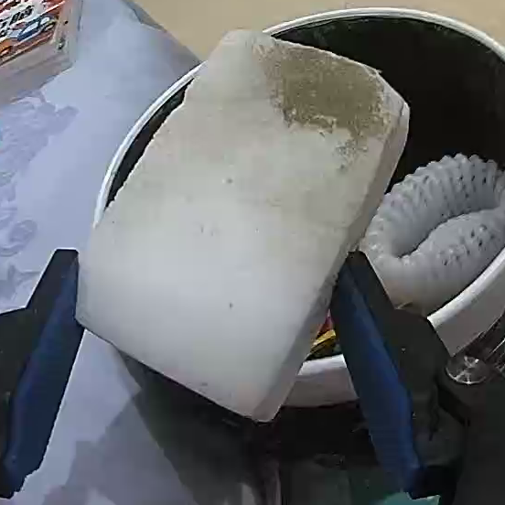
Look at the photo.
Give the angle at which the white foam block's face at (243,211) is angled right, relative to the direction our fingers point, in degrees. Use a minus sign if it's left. -12
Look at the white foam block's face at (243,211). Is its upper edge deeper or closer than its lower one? Deeper.
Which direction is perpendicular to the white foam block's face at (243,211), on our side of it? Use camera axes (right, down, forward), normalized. x=-0.08, y=-0.20, z=-0.98
